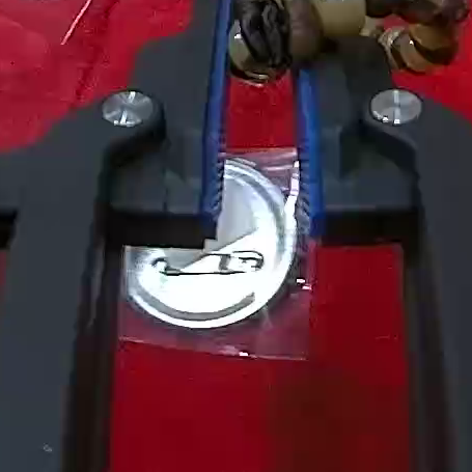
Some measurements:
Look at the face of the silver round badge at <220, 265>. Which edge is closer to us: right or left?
The right edge.
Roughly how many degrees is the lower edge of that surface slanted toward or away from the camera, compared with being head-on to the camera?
Toward the camera by 9°.
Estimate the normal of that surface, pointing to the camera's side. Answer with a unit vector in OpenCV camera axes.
(-0.32, -0.20, -0.93)
